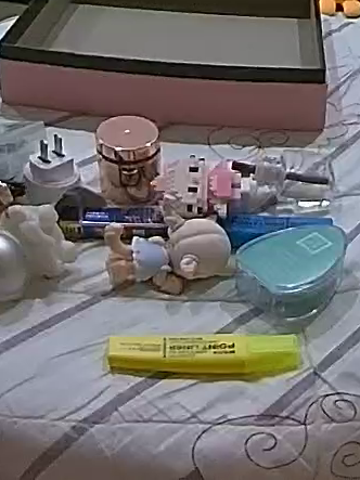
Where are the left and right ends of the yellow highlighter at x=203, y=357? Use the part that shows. x=105, y=354 and x=302, y=353
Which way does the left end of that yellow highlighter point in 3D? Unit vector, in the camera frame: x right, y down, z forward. x=-1.00, y=0.00, z=0.03
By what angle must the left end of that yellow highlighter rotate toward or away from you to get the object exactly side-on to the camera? 0 degrees
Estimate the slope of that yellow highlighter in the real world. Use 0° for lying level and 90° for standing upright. 0 degrees
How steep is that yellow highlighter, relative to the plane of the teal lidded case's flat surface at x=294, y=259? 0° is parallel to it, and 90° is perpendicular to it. 2 degrees
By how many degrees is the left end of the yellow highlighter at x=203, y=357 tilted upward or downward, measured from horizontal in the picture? 0 degrees
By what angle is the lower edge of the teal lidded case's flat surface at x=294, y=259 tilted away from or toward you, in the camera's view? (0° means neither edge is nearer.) 46 degrees toward
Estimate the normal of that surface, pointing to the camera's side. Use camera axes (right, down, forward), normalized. x=-0.05, y=-0.74, z=-0.67
